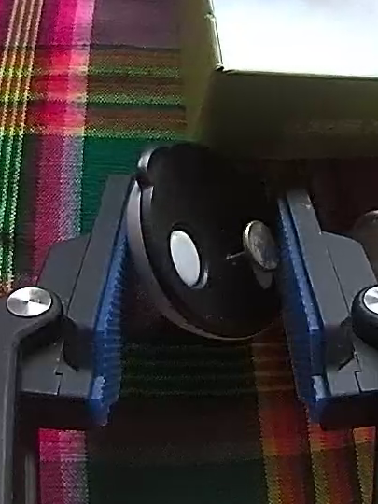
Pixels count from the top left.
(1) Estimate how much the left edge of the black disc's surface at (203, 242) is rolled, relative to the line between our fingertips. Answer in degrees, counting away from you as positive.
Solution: -37
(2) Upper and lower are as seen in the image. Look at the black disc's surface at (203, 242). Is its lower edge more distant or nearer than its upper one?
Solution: nearer
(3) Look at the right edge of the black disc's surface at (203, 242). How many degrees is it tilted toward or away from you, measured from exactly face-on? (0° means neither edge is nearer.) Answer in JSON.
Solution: {"direction": "away", "degrees": 40}
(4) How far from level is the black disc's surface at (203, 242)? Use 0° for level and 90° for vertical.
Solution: 29 degrees
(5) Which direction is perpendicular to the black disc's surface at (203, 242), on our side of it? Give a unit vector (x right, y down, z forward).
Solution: (0.60, -0.22, -0.77)
